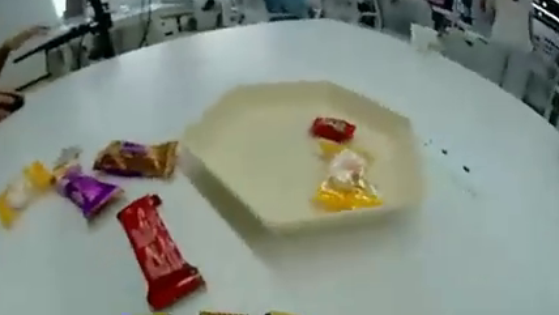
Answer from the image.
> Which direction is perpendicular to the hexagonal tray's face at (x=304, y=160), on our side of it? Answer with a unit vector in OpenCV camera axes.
(0.04, -0.73, -0.68)
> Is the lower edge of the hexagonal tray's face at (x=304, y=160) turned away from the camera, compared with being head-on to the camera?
no
